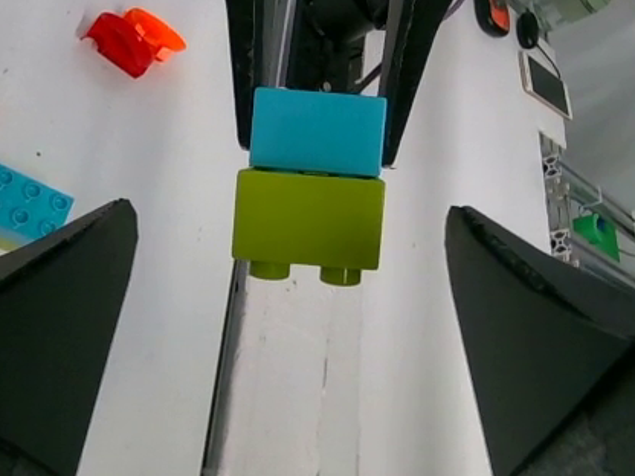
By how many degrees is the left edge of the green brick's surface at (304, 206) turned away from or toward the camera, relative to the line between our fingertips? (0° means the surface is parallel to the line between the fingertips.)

away from the camera by 2 degrees

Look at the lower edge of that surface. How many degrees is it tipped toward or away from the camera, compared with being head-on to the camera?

toward the camera by 16 degrees

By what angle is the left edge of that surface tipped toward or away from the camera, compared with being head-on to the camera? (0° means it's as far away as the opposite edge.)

away from the camera by 3 degrees

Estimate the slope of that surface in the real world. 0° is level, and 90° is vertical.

45 degrees

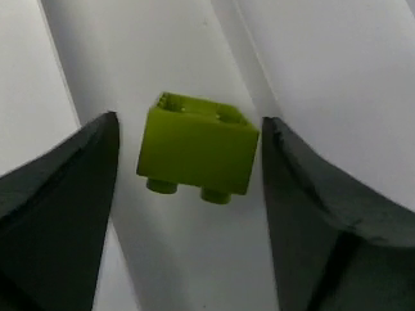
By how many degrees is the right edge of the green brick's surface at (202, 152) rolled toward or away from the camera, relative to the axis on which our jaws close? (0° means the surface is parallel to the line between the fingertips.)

away from the camera by 3 degrees

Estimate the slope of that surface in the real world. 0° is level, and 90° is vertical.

25 degrees

